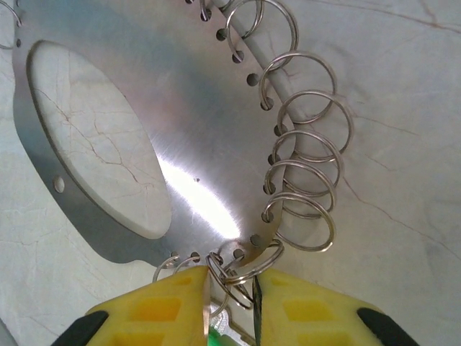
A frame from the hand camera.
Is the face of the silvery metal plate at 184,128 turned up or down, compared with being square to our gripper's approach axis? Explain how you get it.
Normal (right, down, forward): [-0.46, 0.16, -0.87]
Fingers: [-0.01, -0.44, 0.90]
Result: Up.

